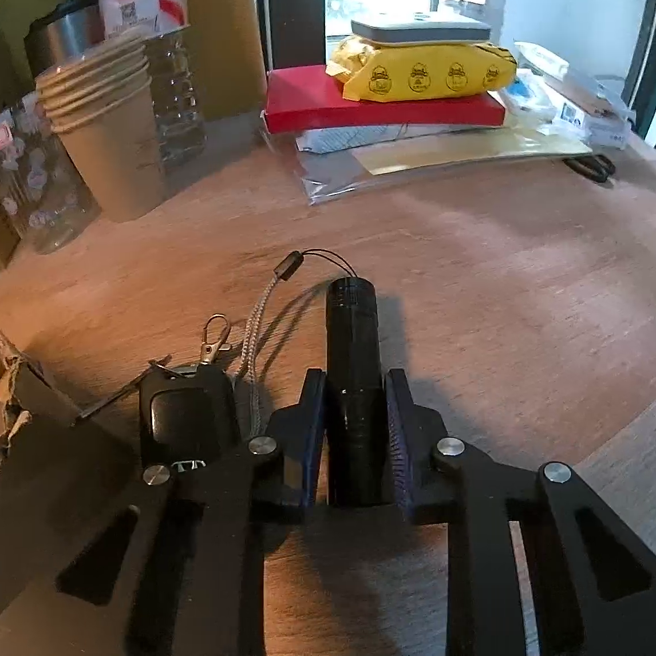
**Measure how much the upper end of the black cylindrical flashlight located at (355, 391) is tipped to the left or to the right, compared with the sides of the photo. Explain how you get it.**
Ends: upper (350, 275); lower (360, 507)
Result: 3 deg left

